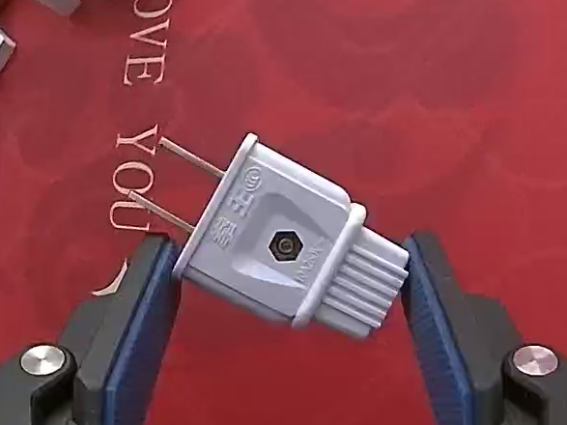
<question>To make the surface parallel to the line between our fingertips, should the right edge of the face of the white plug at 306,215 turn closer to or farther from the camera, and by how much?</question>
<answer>turn it closer to the camera by 3 deg</answer>
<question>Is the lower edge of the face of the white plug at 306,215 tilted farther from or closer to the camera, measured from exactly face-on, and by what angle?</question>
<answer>farther from the camera by 3 deg</answer>
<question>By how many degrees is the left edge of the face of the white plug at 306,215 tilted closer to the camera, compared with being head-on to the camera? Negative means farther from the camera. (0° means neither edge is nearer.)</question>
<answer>5</answer>
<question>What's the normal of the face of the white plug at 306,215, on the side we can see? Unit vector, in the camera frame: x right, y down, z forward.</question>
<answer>(0.05, 0.05, -1.00)</answer>
